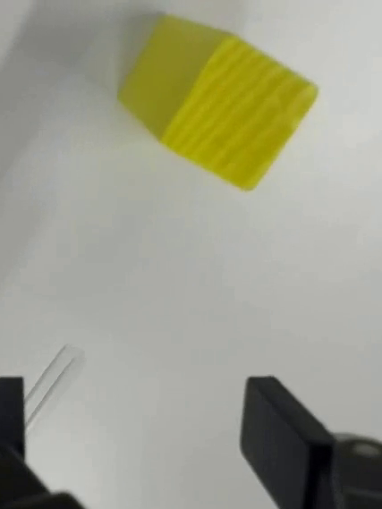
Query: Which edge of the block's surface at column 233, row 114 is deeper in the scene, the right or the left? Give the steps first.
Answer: Normal (right, down, forward): [0.11, 0.34, -0.94]
Result: right
